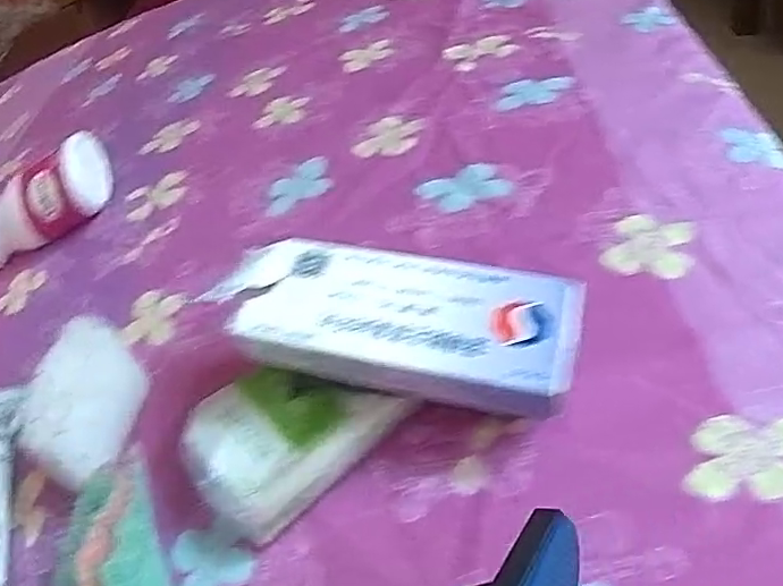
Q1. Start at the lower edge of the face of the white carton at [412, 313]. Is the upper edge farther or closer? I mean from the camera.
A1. farther

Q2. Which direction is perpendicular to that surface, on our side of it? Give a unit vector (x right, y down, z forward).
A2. x=-0.08, y=-0.64, z=-0.76

